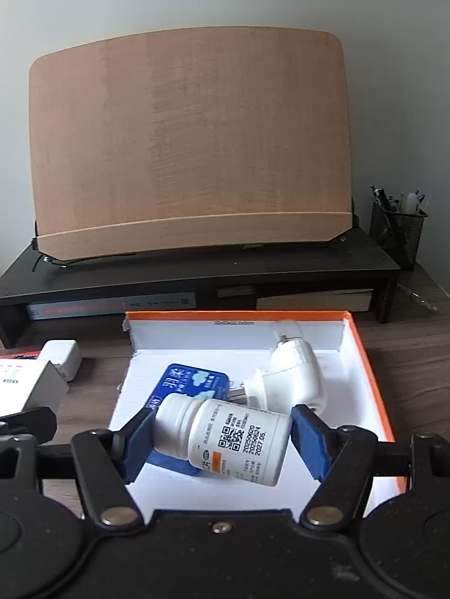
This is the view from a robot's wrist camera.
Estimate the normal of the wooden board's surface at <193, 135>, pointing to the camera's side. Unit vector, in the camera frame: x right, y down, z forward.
x=0.04, y=0.31, z=-0.95
